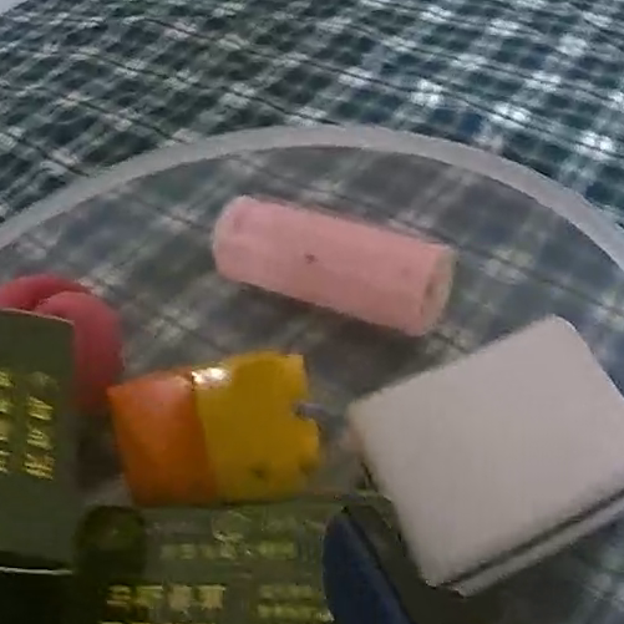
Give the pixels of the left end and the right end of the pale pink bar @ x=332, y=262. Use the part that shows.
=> x=214, y=230 and x=449, y=296
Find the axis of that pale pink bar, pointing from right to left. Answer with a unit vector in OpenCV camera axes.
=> x=-0.87, y=-0.28, z=0.41
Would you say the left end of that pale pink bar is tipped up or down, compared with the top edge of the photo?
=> up
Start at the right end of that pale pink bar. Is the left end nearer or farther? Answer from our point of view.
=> farther
